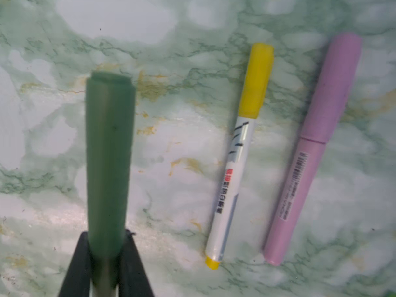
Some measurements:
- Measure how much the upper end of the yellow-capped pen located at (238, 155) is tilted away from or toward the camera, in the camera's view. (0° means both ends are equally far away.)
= 12° toward
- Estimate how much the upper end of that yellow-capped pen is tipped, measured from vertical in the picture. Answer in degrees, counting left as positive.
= -14
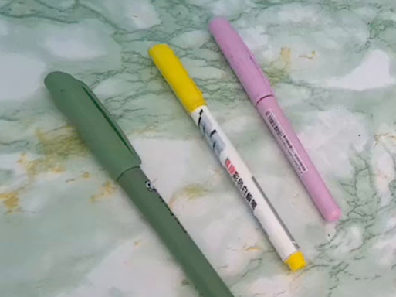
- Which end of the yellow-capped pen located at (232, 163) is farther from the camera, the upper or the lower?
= Upper
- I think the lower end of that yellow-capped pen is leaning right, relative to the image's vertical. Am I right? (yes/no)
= Yes
